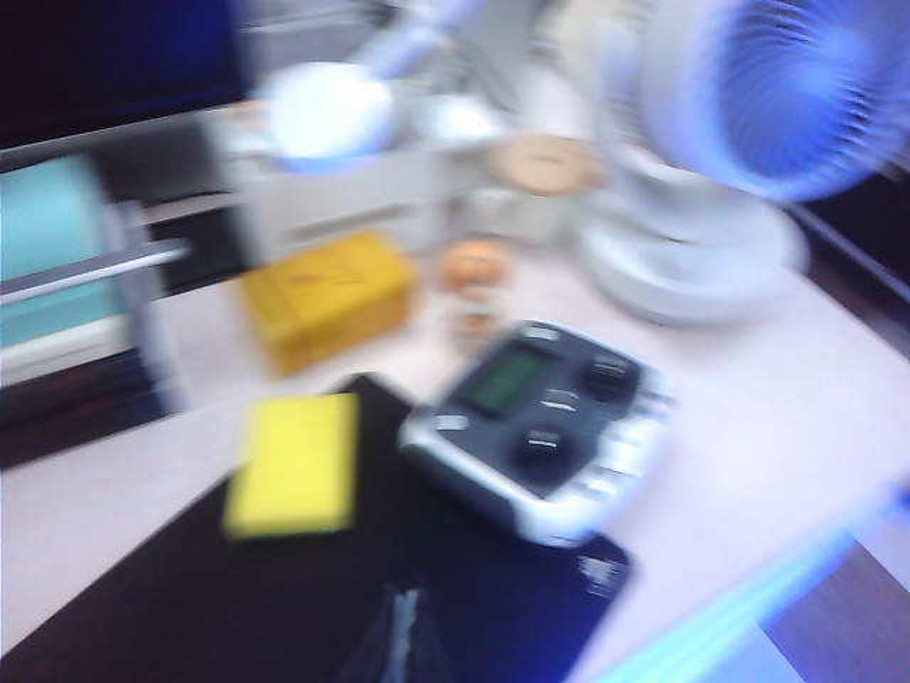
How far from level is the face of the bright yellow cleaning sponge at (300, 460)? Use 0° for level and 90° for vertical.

2°

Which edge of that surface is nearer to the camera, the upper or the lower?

The lower edge

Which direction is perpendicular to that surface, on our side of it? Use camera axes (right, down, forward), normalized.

(0.07, -0.66, -0.75)

